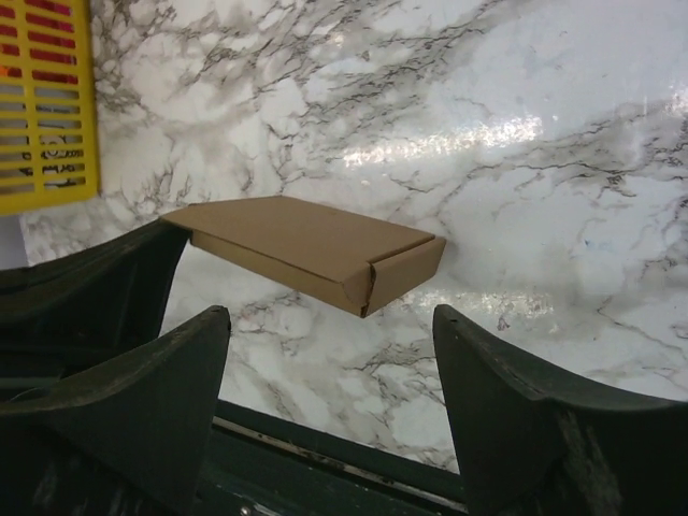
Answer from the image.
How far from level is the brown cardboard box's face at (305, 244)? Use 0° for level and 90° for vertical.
85 degrees
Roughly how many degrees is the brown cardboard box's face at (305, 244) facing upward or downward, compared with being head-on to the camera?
upward by 71 degrees
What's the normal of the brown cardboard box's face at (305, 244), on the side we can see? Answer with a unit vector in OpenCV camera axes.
(0.07, -0.93, -0.35)
